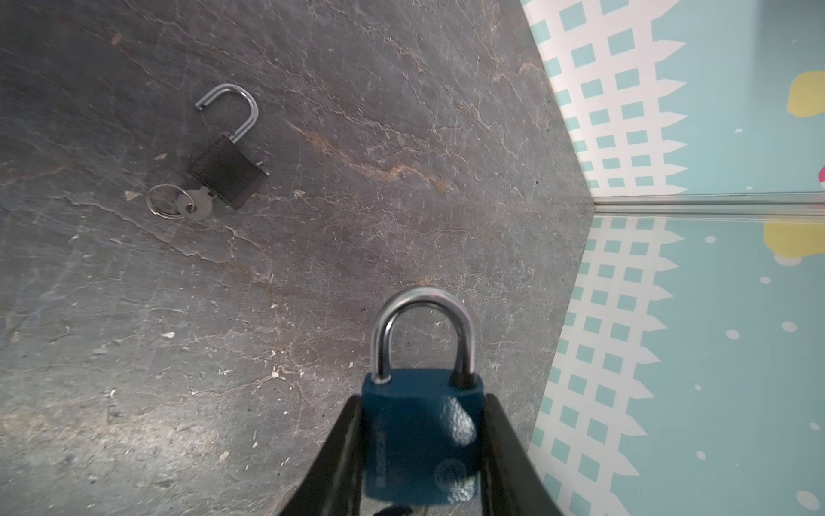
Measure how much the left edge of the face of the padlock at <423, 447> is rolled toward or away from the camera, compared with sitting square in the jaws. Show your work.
Normal (right, down, forward): x=-0.01, y=0.15, z=-0.99
Line between the fingertips: x=1.00, y=0.00, z=-0.01
Result: 0 degrees
